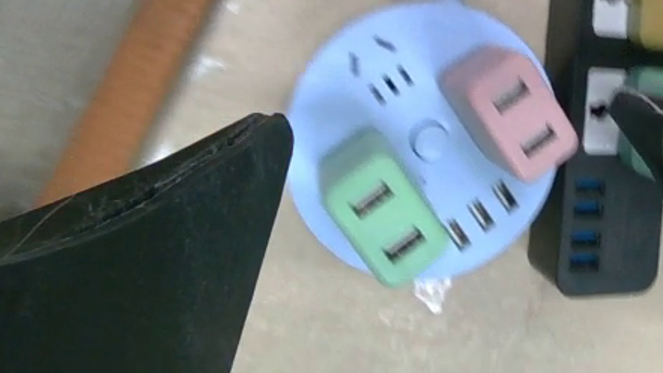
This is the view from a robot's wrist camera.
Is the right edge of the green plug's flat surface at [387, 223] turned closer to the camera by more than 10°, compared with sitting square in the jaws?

No

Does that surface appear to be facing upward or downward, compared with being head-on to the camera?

Downward

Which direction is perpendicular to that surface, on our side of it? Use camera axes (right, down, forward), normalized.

(0.08, 0.24, -0.97)

